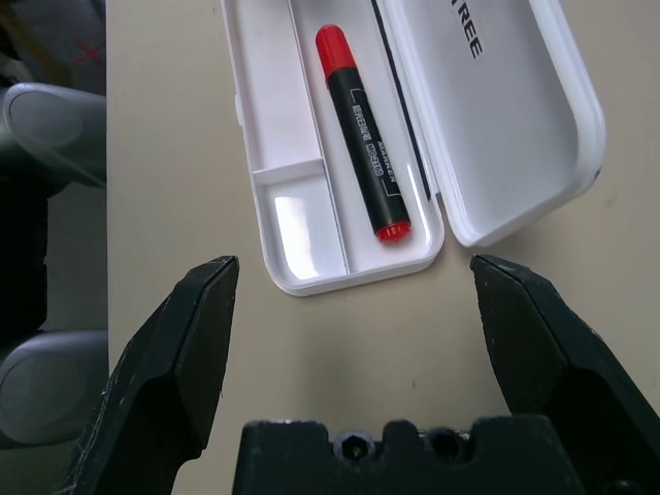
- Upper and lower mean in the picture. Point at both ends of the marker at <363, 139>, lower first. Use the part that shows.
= <397, 241> and <325, 26>
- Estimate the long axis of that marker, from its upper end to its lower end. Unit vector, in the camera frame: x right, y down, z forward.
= x=0.27, y=0.93, z=-0.25
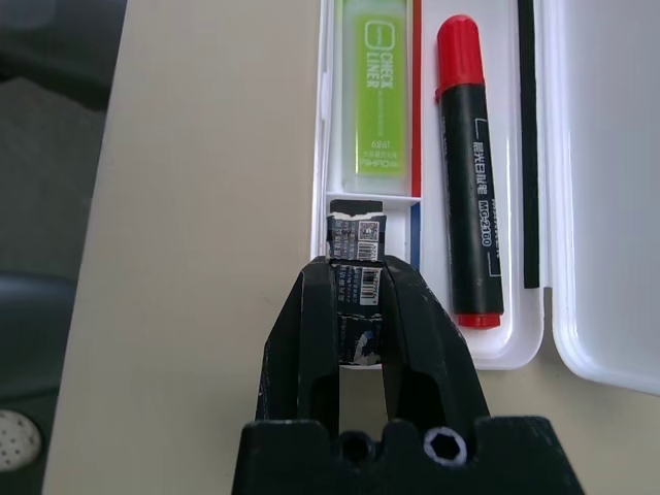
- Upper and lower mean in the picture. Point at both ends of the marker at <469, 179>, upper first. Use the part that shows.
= <456, 15> and <479, 329>
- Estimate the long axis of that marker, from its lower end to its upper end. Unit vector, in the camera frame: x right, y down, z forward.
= x=-0.03, y=-0.99, z=0.12
